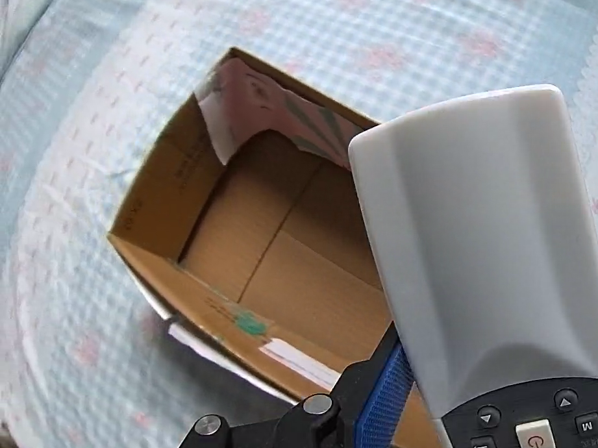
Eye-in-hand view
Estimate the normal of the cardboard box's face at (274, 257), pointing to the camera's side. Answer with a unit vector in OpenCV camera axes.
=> x=-0.24, y=-0.26, z=-0.94
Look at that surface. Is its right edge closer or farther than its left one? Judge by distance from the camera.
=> closer
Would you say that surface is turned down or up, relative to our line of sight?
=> up
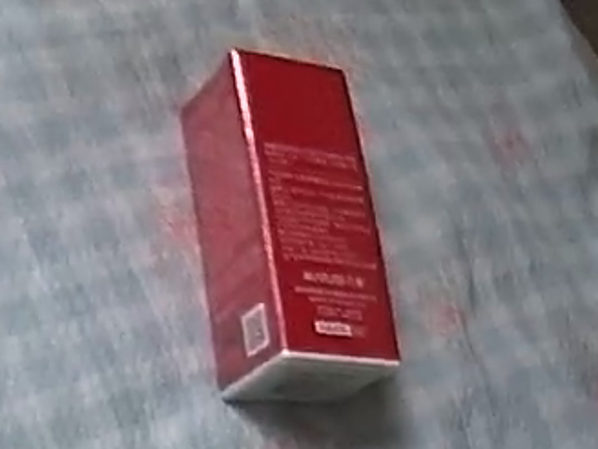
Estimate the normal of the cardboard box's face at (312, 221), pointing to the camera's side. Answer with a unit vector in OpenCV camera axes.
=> x=0.50, y=-0.41, z=-0.76
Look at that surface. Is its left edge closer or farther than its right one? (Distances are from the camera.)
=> closer
